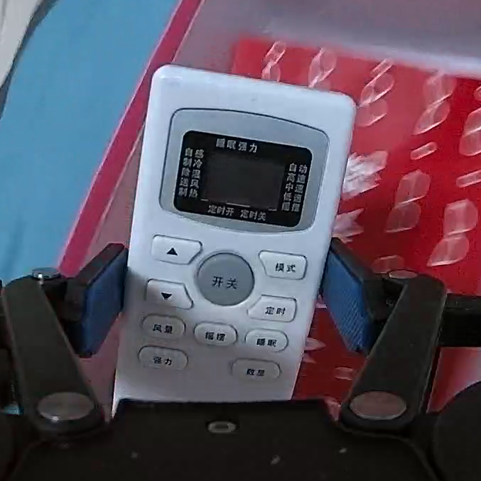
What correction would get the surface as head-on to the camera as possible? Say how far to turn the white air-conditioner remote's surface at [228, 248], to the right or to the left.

Turn it 4 degrees to the right

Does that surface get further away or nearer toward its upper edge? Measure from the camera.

Nearer

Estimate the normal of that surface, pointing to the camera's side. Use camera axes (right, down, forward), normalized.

x=-0.04, y=0.26, z=-0.96

